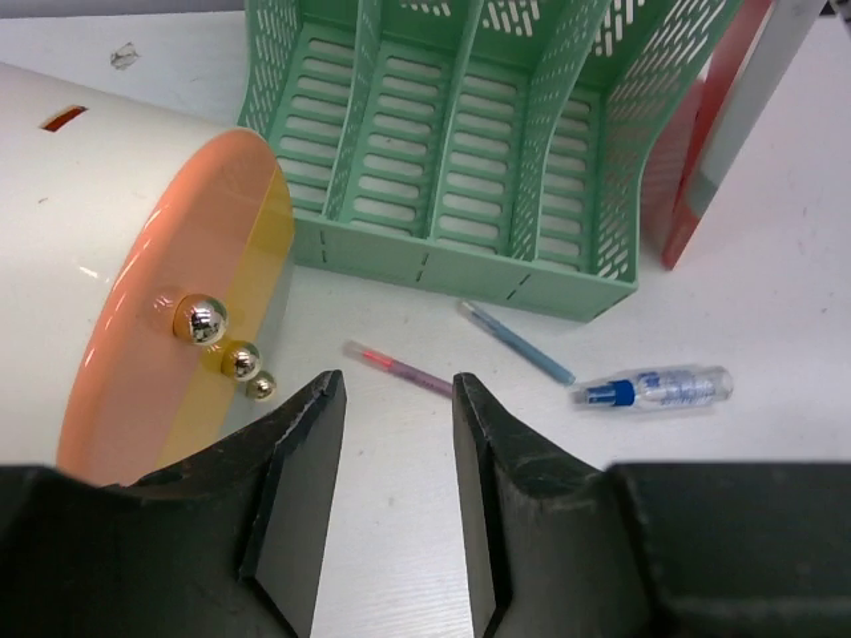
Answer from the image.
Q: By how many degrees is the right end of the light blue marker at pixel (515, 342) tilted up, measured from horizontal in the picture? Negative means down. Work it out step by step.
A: Ends: right (572, 383); left (459, 302)
Result: -35
